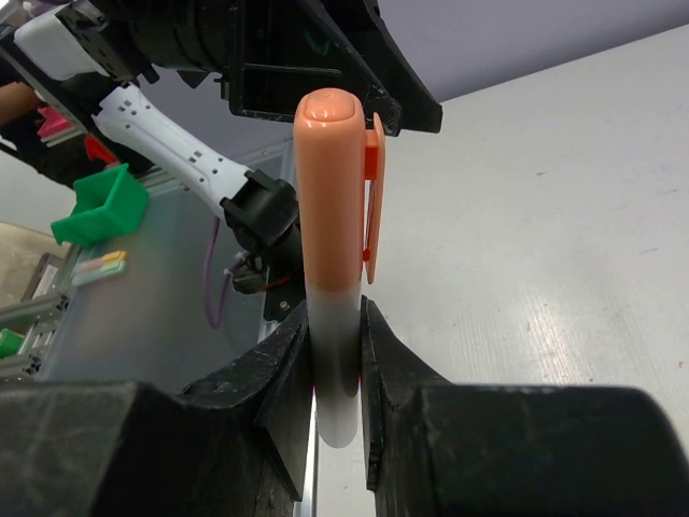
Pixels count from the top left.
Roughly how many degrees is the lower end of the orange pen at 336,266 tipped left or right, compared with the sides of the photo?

Left by 1 degree.

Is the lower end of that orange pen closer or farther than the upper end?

Farther.

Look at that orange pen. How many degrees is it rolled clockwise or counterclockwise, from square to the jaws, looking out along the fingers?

Clockwise by 2 degrees.

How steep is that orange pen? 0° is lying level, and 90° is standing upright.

63 degrees.

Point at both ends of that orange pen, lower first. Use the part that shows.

333,446 and 339,88

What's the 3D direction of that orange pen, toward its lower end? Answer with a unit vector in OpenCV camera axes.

(-0.02, 0.79, 0.61)

